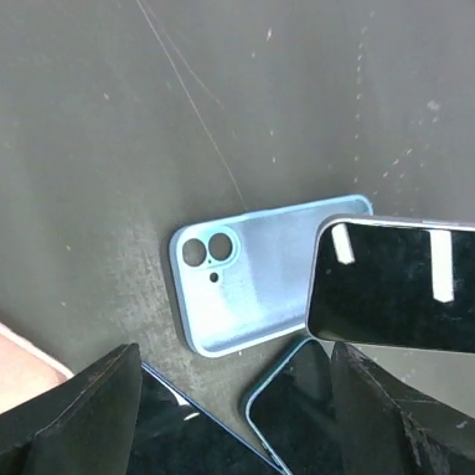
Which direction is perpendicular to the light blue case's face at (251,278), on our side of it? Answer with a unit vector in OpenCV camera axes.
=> x=0.53, y=-0.07, z=-0.85
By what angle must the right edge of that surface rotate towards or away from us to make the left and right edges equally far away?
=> Turn it towards us by 34°.
